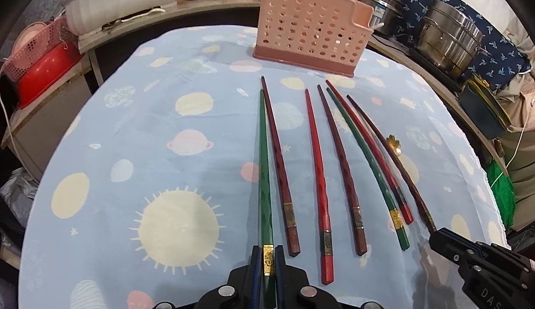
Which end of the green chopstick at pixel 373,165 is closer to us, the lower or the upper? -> lower
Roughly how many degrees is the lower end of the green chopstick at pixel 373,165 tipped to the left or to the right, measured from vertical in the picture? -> right by 26°
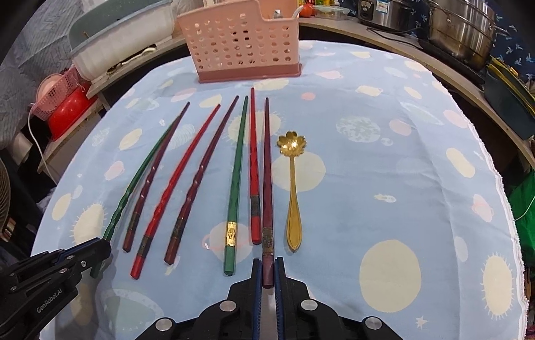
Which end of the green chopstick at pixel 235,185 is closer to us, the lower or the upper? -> lower
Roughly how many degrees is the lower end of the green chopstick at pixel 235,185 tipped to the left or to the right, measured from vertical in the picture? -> left by 6°
